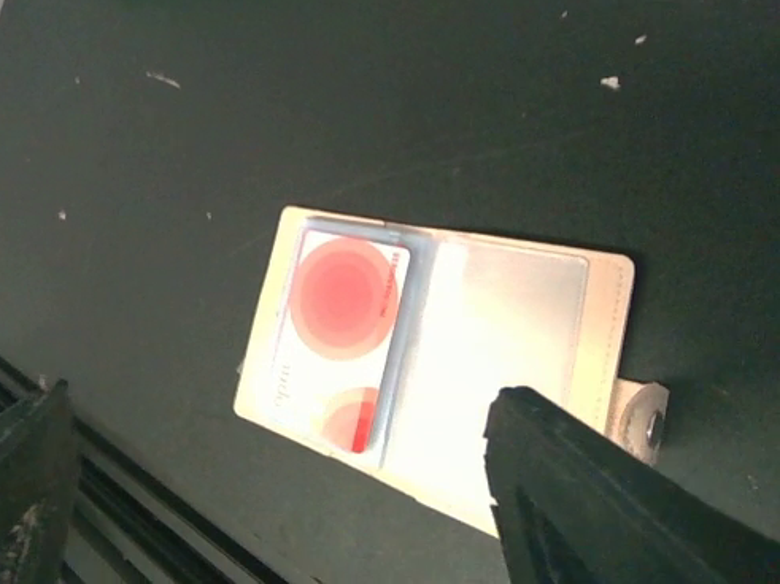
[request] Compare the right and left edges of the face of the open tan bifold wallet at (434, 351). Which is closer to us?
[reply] right
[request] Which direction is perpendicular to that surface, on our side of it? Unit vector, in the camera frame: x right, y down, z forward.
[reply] [-0.44, -0.12, -0.89]
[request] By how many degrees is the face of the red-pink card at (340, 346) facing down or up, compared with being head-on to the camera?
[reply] up by 4 degrees
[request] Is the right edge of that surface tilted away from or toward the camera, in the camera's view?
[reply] toward
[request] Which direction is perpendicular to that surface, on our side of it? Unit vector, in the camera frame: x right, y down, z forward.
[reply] [-0.49, -0.12, -0.86]
